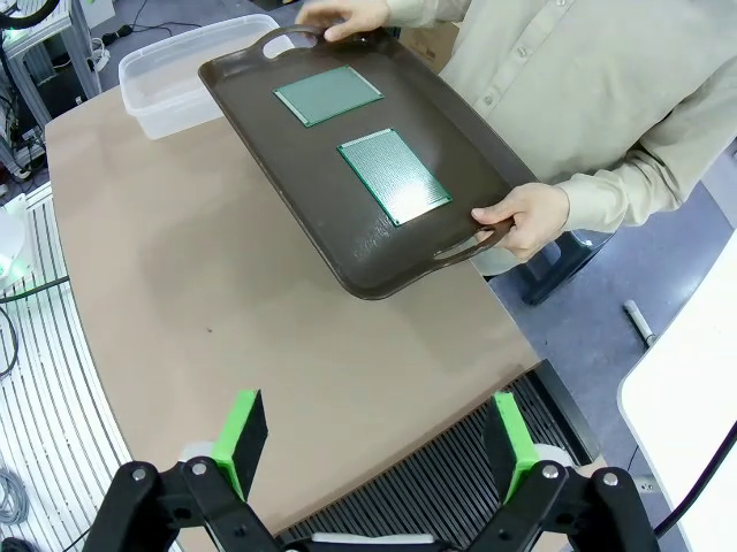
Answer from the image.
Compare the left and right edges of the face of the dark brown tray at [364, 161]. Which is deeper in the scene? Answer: Right
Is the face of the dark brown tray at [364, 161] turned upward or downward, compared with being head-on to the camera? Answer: Up
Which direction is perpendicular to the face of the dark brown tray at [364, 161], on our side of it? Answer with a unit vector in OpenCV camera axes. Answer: x=0.20, y=-0.42, z=-0.88
